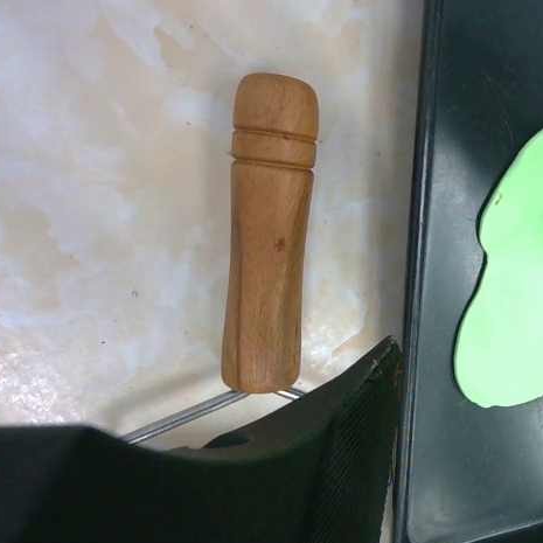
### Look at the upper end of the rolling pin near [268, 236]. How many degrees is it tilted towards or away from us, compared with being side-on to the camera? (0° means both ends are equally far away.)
6° towards.

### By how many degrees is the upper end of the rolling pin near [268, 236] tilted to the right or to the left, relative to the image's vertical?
5° right.

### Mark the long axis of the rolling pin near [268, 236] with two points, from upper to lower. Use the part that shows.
[282, 76] and [255, 392]

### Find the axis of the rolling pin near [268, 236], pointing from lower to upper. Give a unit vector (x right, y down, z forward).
[0.08, -0.98, -0.16]

